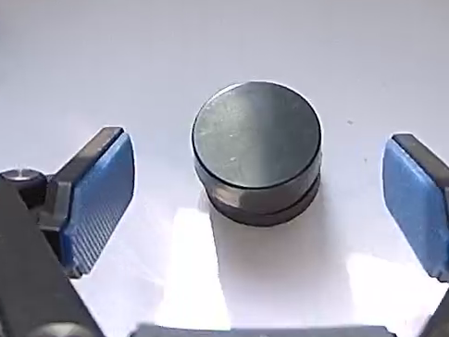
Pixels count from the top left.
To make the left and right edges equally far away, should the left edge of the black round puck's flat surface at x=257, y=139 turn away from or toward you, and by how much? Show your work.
Normal (right, down, forward): [-0.11, -0.44, -0.89]
Result: turn it 5° toward me

